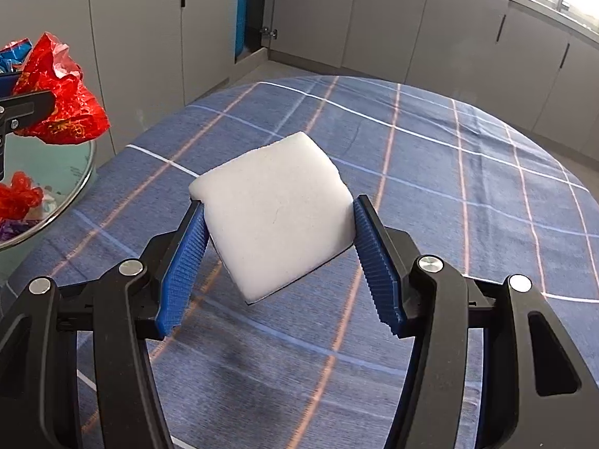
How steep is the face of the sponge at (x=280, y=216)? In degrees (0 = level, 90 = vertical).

21°

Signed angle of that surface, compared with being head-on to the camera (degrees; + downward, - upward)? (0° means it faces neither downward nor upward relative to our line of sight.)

-19

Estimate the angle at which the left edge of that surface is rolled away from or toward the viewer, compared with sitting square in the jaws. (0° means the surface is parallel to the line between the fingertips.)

0°

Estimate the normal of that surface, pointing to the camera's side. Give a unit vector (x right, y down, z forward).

(0.07, -0.30, -0.95)

